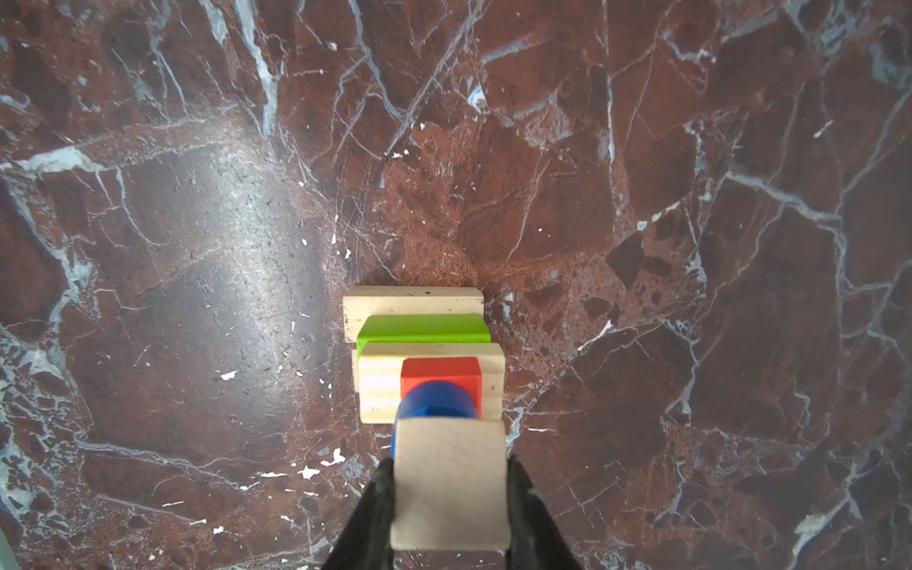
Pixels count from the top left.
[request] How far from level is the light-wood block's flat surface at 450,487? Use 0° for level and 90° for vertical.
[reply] 32 degrees
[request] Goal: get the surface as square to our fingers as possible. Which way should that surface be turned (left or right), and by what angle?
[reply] Turn it left by 3 degrees
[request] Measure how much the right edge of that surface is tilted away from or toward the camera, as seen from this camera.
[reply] Away by 4 degrees
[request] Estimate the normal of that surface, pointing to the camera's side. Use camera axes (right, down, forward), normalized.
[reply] x=0.08, y=-0.31, z=-0.95
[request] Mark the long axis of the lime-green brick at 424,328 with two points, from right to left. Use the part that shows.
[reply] 490,326 and 357,330
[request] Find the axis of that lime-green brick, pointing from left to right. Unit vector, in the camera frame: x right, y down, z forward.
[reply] x=0.99, y=-0.02, z=0.10
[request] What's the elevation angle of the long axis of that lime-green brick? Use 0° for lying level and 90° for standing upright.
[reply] 2 degrees
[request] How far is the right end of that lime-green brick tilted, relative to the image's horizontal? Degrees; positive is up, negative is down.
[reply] 2
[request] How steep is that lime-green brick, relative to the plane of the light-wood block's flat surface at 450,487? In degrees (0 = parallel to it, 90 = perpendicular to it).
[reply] 1 degree
